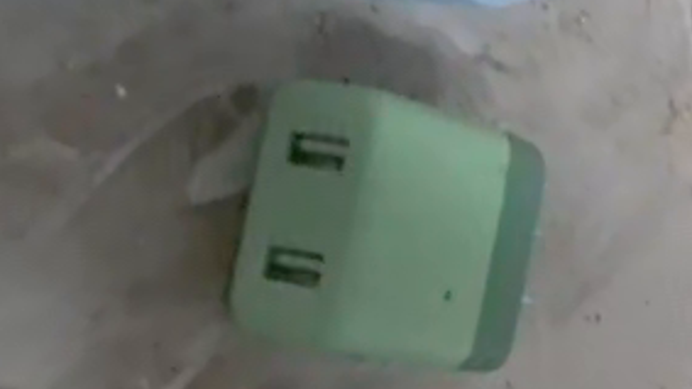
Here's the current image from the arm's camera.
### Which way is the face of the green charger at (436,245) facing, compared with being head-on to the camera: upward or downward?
Downward

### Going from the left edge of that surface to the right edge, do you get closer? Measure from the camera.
No

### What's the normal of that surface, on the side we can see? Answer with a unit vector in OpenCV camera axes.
x=0.68, y=0.12, z=-0.73

